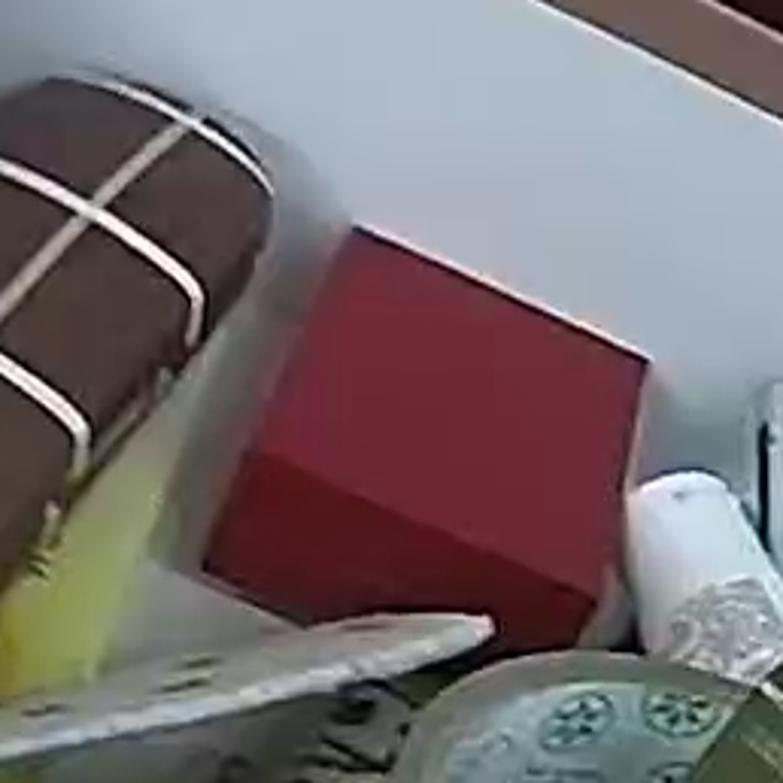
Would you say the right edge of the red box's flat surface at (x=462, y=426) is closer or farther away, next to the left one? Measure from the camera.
farther away
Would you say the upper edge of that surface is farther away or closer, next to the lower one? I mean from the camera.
farther away
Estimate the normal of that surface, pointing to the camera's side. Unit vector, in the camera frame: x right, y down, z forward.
x=0.33, y=-0.71, z=-0.62
